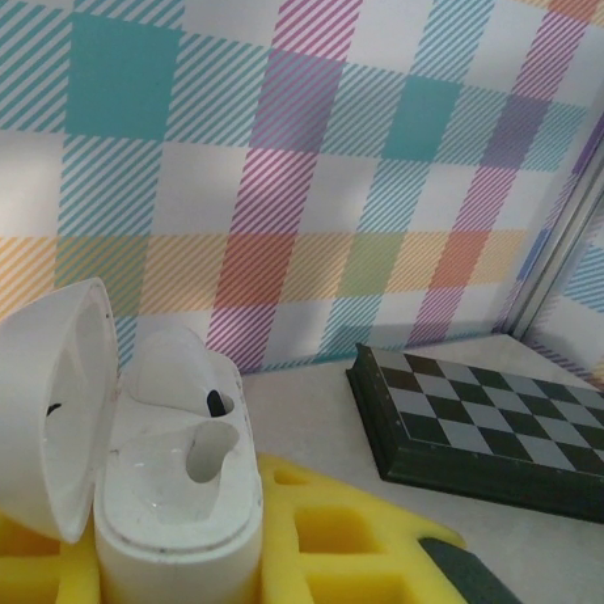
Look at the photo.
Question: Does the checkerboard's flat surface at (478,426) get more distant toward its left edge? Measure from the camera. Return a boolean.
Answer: False

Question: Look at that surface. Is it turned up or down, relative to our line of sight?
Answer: Up.

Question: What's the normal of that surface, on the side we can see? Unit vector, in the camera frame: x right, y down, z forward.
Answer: [0.27, -0.87, -0.42]

